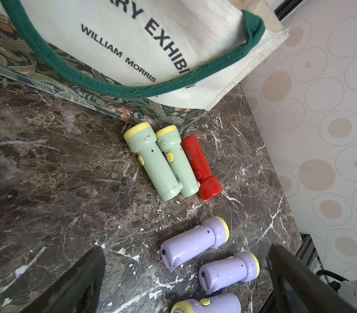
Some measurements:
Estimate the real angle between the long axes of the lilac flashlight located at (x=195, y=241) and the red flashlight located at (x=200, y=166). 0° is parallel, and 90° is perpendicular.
82 degrees
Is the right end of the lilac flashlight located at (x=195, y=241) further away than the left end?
yep
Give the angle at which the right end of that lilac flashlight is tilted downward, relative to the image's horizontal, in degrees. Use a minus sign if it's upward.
-28
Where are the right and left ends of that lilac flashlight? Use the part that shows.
(x=227, y=225) and (x=161, y=259)
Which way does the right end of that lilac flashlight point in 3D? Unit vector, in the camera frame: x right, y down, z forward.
(0.80, -0.08, 0.59)
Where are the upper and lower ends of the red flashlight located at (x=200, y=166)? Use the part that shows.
(x=187, y=136) and (x=213, y=196)
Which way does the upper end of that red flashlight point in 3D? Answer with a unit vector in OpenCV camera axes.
(-0.41, -0.89, 0.21)
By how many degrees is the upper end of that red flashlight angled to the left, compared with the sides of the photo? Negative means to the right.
24
